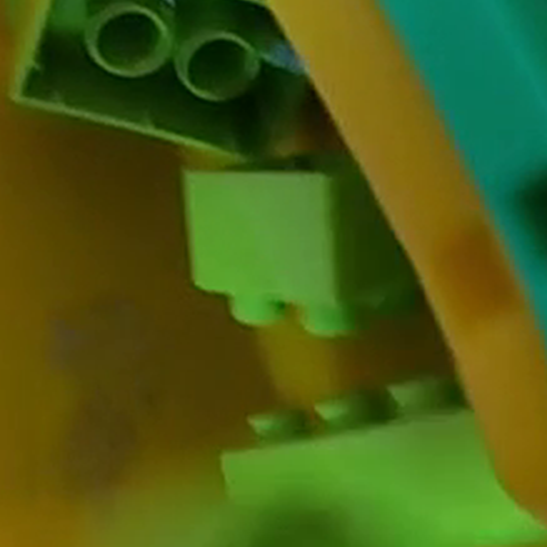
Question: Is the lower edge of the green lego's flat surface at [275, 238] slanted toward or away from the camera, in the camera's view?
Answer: away from the camera

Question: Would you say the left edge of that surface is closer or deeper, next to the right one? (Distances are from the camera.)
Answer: deeper

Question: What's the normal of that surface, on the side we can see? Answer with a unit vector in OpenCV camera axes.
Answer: (-0.69, 0.15, -0.71)

